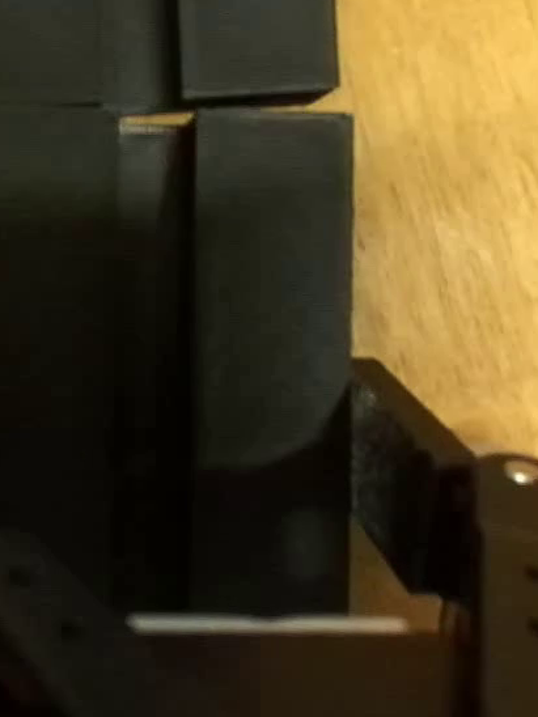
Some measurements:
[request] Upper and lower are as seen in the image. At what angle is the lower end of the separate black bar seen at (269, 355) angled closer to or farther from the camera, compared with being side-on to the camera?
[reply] farther by 10 deg
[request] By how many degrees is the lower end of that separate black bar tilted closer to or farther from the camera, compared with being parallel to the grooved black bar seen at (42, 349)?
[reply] farther by 3 deg
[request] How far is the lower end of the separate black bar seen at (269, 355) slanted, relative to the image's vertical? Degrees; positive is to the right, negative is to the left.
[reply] 2
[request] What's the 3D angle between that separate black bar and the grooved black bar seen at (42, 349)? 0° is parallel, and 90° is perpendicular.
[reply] 3 deg
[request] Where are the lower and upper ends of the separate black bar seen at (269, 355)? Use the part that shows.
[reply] (276, 616) and (263, 106)
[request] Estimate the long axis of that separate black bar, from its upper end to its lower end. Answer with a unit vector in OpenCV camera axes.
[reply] (0.01, 0.99, 0.17)
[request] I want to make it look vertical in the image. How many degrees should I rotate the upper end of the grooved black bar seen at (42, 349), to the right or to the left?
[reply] turn it right by 1 deg
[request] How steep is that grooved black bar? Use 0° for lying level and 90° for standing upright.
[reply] 3 deg
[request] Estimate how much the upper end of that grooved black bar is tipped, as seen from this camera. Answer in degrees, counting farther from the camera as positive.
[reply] -7
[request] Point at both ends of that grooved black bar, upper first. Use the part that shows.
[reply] (36, 110) and (48, 597)
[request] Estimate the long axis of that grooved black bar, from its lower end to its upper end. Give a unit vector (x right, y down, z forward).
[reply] (0.00, -0.99, -0.12)
